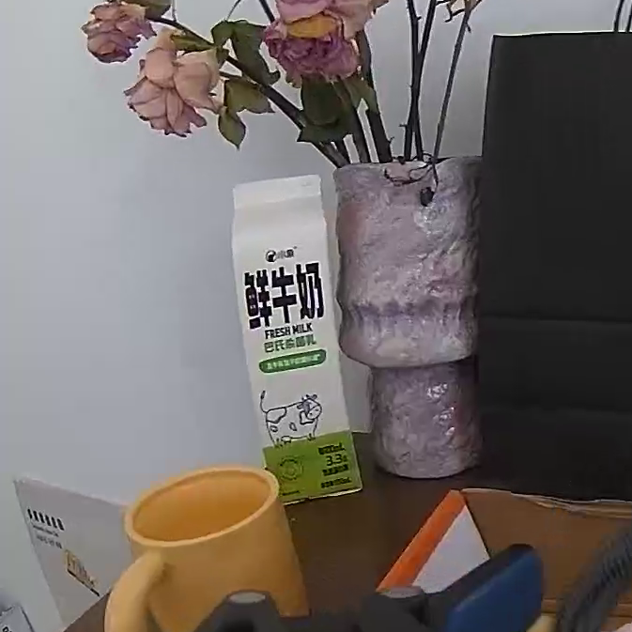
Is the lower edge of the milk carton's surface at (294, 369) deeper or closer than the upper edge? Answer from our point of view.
Deeper.
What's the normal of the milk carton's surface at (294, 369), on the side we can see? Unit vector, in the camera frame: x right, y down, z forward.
[0.04, 0.15, -0.99]
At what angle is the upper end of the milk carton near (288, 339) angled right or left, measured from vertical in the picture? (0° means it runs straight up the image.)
Left by 8°.
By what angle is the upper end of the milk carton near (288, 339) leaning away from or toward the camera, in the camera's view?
Toward by 10°.
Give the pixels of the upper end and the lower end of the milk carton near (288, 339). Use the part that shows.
(273, 179) and (317, 498)
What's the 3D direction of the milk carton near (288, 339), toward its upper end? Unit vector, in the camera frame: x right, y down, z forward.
[-0.14, -0.98, -0.13]
